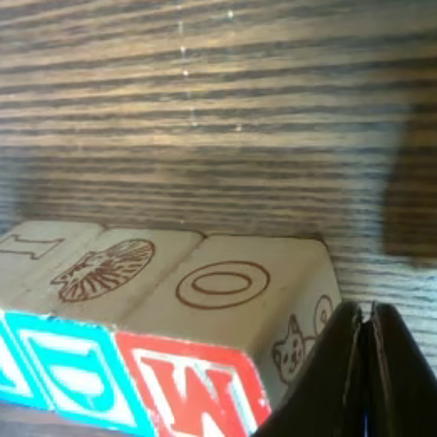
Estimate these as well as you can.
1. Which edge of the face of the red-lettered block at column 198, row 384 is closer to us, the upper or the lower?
Upper.
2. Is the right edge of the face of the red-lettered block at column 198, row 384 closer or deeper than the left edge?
Closer.
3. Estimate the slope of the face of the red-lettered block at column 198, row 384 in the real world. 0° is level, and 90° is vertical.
2°.
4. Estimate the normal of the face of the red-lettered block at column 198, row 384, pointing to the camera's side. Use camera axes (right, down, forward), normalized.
x=-0.51, y=0.53, z=-0.68
